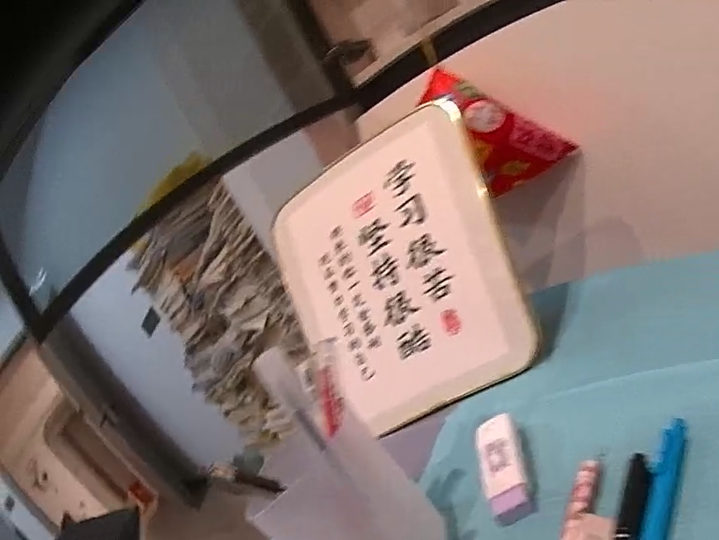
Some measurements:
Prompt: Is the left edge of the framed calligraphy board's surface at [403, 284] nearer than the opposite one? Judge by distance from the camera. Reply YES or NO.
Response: NO

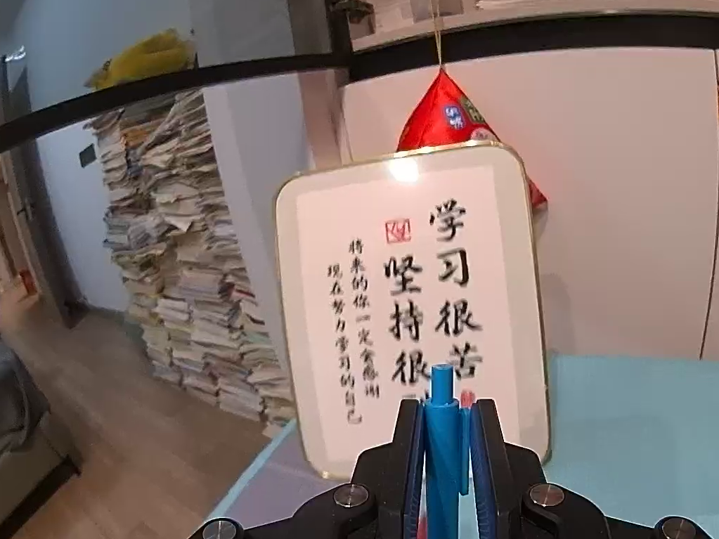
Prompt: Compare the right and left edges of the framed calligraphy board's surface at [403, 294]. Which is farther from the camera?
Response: the left edge

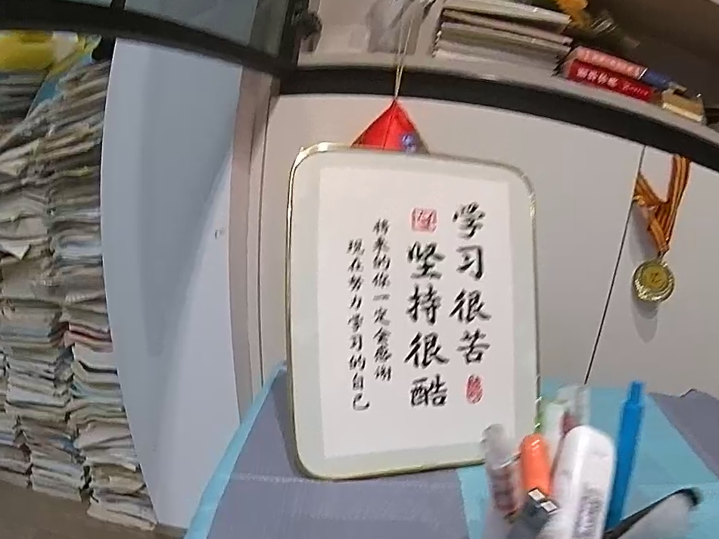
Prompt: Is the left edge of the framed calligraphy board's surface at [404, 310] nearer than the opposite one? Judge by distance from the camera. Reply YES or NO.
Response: YES

